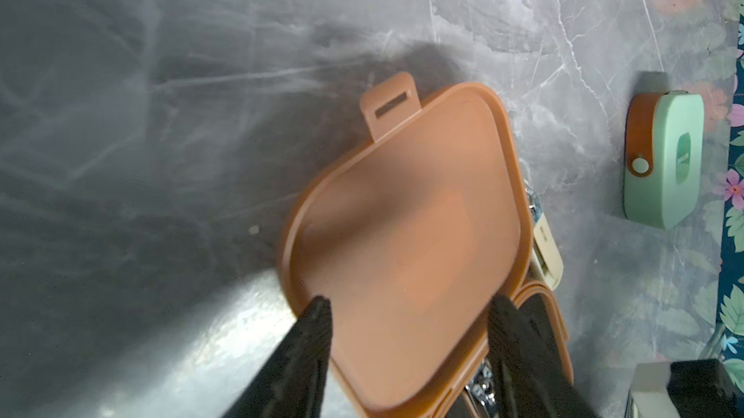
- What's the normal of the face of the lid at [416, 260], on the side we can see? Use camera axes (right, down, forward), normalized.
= [0.45, 0.20, -0.87]
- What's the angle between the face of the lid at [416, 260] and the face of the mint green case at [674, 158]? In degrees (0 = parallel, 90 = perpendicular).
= 4°.
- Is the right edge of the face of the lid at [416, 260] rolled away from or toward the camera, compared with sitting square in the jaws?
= Away.
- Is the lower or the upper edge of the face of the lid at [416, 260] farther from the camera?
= Lower.
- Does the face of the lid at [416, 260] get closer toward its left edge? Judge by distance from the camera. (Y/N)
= Y
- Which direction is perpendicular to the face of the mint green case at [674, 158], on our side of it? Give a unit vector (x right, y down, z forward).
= [0.48, 0.25, -0.84]
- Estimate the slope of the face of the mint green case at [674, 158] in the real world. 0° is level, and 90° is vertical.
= 1°.
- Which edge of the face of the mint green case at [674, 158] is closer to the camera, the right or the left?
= Left.
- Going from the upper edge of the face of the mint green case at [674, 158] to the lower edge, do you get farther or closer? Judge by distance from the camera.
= Farther.
